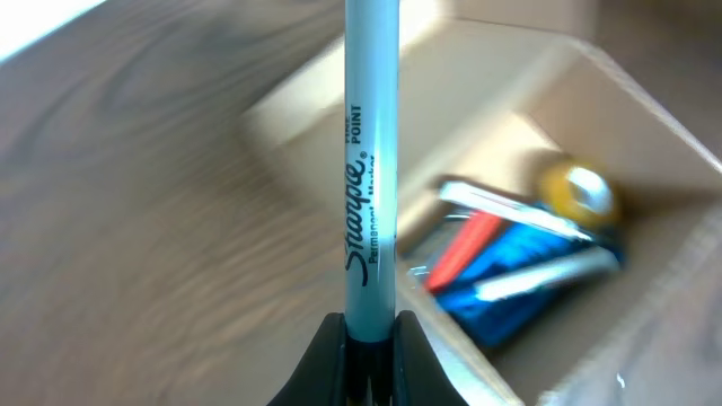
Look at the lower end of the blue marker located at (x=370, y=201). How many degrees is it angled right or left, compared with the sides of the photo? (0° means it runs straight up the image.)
Left by 1°.

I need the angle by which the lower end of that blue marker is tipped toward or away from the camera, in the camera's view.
Away by 11°.

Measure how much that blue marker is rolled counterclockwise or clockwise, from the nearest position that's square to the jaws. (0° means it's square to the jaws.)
0°.

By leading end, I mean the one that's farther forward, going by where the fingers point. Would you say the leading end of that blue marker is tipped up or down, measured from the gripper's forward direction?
Up.

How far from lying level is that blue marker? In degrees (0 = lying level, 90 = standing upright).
20°.

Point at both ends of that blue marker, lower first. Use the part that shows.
(x=368, y=401) and (x=373, y=0)

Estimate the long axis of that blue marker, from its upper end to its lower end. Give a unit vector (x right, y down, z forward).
x=-0.01, y=0.99, z=0.15

